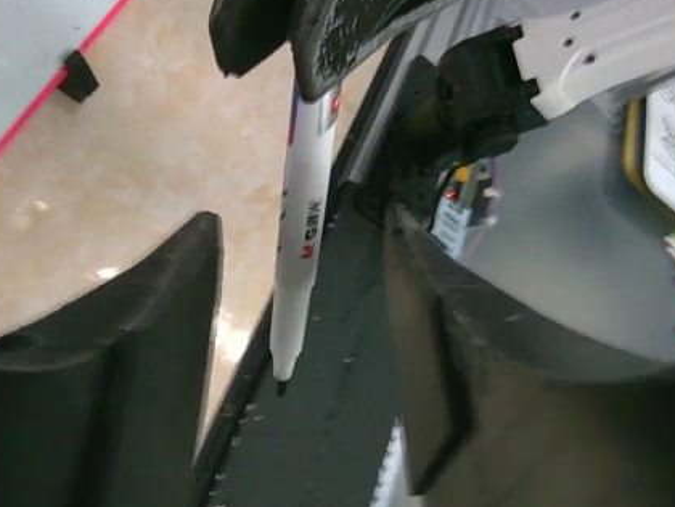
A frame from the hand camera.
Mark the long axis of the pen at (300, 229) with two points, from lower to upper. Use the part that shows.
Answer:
(281, 382) and (318, 85)
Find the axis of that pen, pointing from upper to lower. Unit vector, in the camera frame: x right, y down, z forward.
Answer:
[-0.13, 0.78, 0.61]
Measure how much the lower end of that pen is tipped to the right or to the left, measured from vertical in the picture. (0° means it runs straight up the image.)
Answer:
left by 7°
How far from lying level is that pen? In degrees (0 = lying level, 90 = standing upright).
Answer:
48°
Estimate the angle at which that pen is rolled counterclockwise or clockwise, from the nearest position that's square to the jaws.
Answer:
CW by 7°
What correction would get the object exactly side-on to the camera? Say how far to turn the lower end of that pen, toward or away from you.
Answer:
turn it toward me by 38°
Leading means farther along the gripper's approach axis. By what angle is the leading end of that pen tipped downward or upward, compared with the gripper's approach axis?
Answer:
up by 69°
